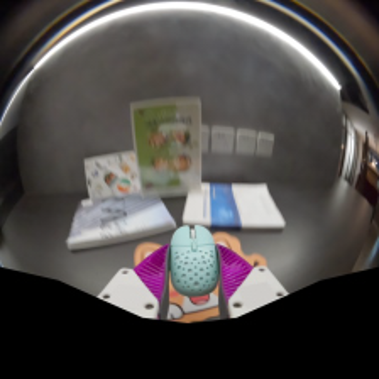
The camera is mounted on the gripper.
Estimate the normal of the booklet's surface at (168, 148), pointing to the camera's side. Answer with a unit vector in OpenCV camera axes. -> x=0.13, y=0.45, z=-0.89
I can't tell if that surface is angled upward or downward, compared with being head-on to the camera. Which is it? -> down
